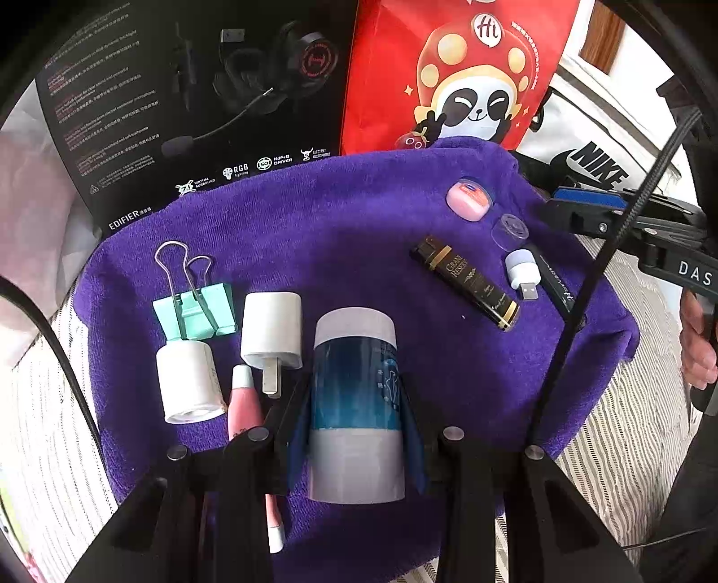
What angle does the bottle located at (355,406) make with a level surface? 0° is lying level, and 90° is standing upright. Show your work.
Ends: lower (358,504); upper (353,306)
Axis, upper to lower (right, down, forward): (0.03, 0.85, -0.53)
Up: (0.14, -0.50, -0.85)
Result: 2 degrees
